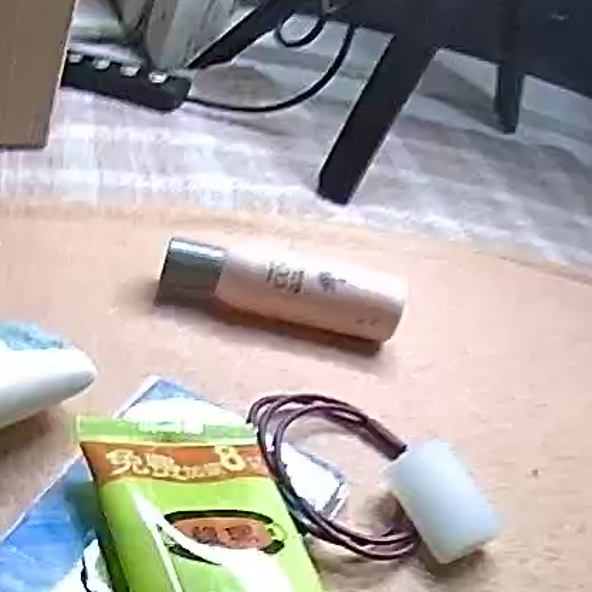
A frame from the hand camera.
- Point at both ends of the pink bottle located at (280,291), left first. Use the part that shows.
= (160,267) and (400,321)
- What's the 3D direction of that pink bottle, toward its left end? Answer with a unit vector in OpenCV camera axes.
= x=-0.96, y=-0.26, z=-0.06
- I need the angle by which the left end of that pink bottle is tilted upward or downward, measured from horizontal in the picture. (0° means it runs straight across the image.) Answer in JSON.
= {"direction": "up", "degrees": 13}
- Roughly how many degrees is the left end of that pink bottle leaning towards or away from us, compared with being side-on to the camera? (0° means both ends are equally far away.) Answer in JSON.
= {"direction": "towards", "degrees": 3}
